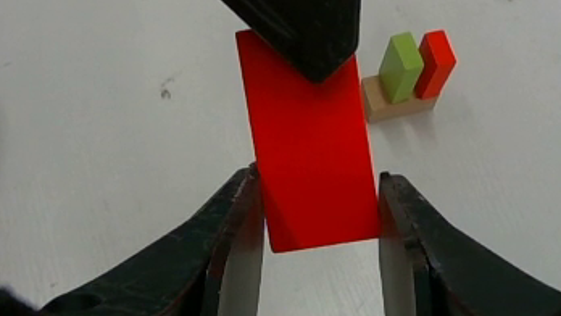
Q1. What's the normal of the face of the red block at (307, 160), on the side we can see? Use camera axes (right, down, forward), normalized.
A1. x=-0.01, y=0.12, z=-0.99

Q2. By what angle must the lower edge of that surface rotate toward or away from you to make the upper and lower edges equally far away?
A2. Turn it 7° toward me.

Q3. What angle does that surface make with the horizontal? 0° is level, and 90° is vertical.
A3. 28°.

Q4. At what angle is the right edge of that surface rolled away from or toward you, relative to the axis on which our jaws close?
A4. 4° away.

